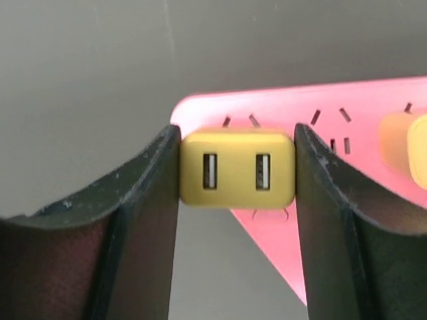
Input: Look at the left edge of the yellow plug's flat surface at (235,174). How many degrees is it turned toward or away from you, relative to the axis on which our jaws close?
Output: Away by 2 degrees.
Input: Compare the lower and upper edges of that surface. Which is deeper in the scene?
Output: Lower.
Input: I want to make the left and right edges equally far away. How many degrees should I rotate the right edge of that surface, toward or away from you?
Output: Turn it away from me by 3 degrees.
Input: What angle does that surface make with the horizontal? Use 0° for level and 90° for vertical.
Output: 8 degrees.
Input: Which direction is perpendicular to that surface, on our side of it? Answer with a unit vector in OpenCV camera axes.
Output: x=-0.10, y=0.19, z=-0.98
